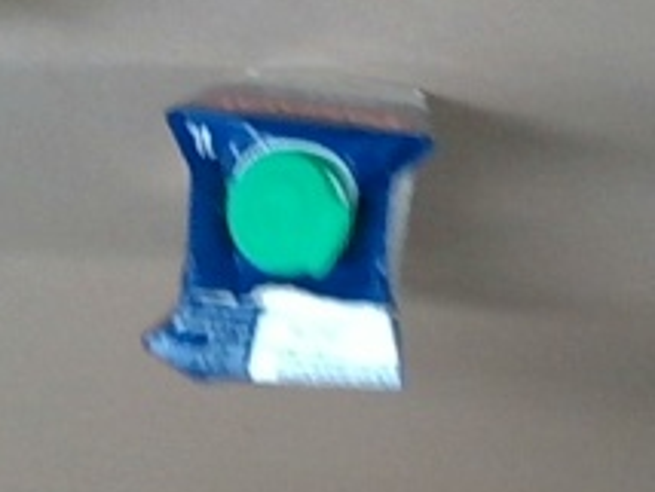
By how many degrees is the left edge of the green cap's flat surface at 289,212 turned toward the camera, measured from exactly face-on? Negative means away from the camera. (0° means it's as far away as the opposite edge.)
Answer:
-5
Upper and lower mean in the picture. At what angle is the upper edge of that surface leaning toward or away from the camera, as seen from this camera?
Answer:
Toward by 2 deg
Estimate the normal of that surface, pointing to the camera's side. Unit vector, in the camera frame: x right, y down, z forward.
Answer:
(-0.05, 0.06, -1.00)
